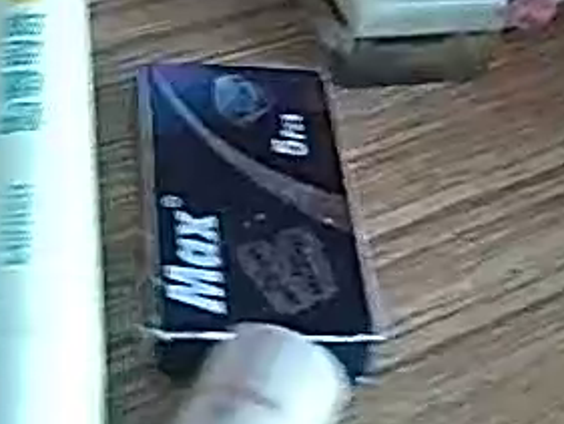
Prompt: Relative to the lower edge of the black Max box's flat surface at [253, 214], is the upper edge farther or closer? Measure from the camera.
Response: Farther

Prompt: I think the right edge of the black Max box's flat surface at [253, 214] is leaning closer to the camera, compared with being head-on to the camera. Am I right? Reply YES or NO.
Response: NO

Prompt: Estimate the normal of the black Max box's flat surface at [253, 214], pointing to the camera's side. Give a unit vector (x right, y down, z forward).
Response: [0.20, -0.67, -0.72]

